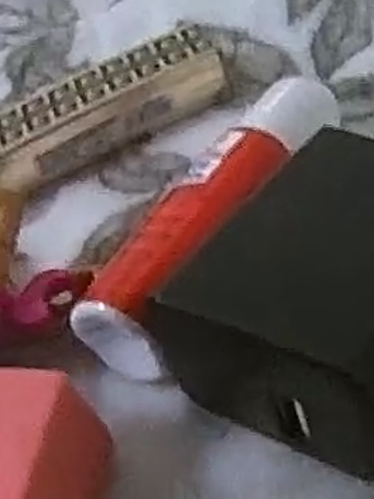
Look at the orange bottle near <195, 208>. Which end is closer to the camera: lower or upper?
Lower
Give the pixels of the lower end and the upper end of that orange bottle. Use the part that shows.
<76, 340> and <321, 83>
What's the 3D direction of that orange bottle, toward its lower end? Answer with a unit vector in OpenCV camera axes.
[-0.58, 0.64, -0.51]
